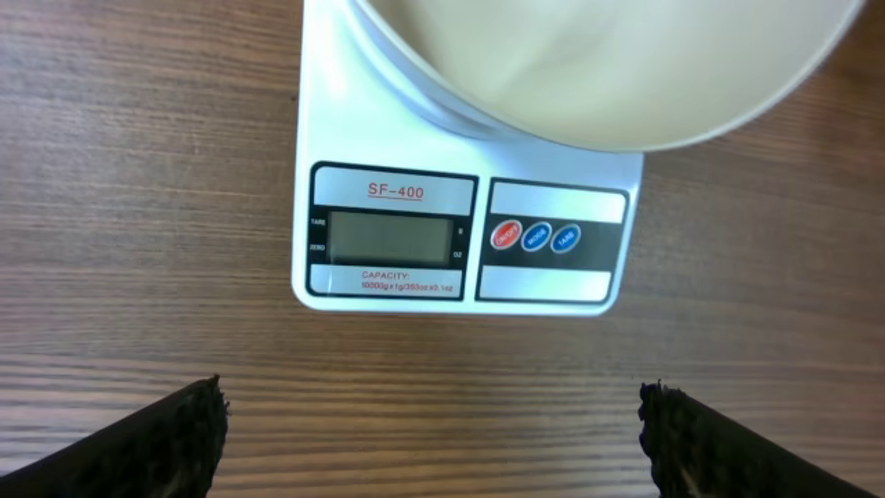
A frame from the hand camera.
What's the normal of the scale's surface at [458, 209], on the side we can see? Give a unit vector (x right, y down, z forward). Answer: [0.21, 0.23, -0.95]
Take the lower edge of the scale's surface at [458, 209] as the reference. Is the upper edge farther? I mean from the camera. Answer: no
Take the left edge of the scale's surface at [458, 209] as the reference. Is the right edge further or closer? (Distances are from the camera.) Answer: further
